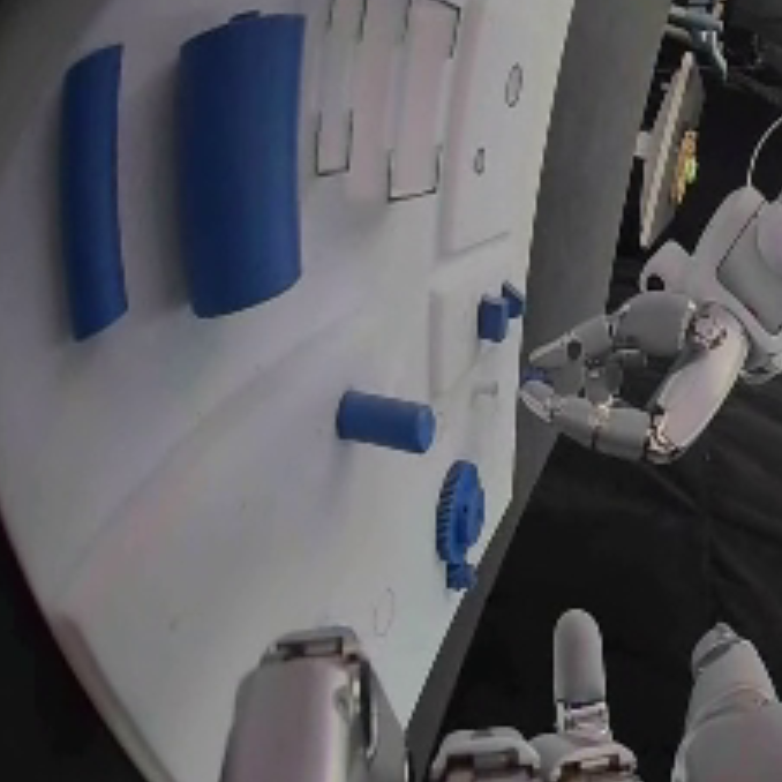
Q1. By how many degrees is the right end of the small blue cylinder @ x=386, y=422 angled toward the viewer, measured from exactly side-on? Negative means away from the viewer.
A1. 32

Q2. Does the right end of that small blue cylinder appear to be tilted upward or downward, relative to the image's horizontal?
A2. downward

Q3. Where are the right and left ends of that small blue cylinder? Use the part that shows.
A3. x=434, y=433 and x=337, y=412

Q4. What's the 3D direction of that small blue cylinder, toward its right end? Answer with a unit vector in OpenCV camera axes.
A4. x=0.83, y=0.15, z=-0.53

